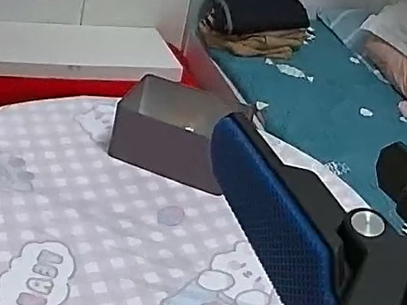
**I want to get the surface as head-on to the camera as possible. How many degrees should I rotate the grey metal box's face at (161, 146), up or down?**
turn it 30° up

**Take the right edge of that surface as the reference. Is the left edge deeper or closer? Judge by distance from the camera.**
deeper

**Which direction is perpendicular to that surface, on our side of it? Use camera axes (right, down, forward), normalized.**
(-0.27, 0.48, -0.84)

